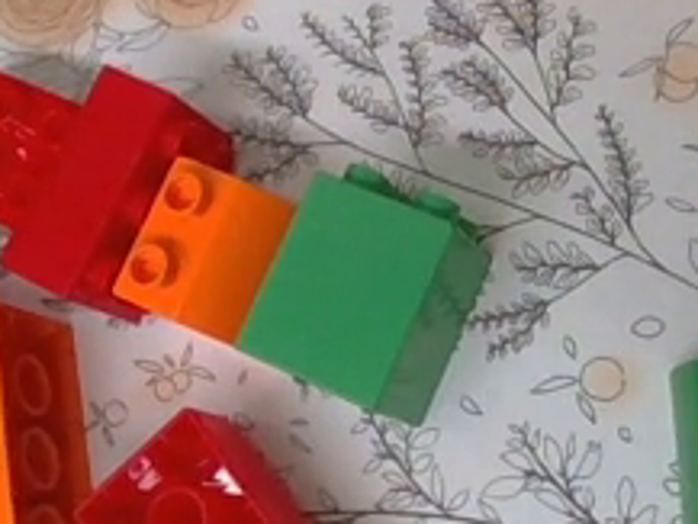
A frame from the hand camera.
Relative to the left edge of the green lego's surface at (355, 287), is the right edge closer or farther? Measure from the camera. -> closer
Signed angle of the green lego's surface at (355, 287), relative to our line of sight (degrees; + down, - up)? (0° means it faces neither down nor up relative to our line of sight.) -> -13
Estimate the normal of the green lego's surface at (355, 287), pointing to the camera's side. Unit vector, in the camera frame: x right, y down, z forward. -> (-0.33, -0.24, -0.91)
